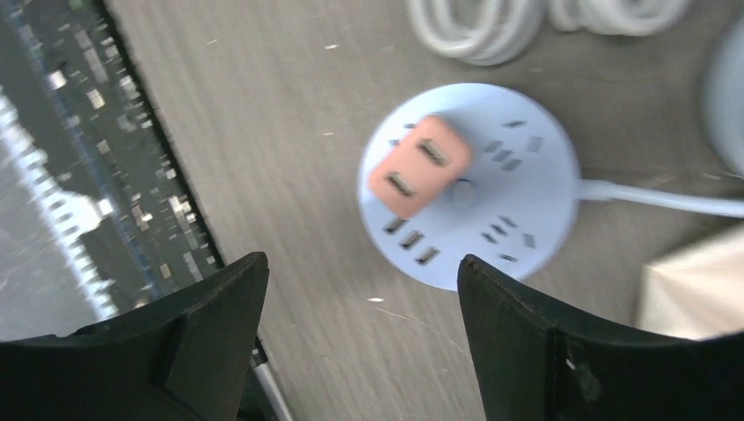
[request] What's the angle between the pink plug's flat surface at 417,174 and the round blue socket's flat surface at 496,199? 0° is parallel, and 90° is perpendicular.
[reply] 4°
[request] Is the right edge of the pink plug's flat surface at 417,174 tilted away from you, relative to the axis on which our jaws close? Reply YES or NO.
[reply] NO
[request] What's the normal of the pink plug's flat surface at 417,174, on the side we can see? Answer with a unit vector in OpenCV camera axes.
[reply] x=-0.16, y=0.18, z=-0.97
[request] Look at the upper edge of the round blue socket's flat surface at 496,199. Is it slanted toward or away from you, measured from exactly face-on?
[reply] Toward
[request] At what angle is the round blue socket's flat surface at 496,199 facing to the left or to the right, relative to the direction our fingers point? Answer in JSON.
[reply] {"direction": "left", "degrees": 17}
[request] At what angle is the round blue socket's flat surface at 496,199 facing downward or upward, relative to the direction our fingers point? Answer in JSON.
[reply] {"direction": "up", "degrees": 36}
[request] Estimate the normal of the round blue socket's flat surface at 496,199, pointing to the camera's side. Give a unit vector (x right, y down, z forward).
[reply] x=-0.22, y=0.23, z=-0.95
